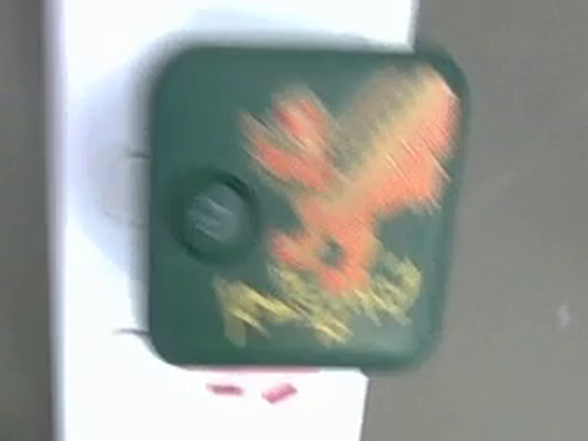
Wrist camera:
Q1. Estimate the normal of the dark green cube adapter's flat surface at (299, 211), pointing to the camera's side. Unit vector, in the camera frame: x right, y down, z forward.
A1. x=0.10, y=0.09, z=-0.99

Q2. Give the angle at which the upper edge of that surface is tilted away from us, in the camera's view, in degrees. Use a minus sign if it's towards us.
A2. -5

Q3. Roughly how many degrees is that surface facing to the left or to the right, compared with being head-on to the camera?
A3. 6 degrees right

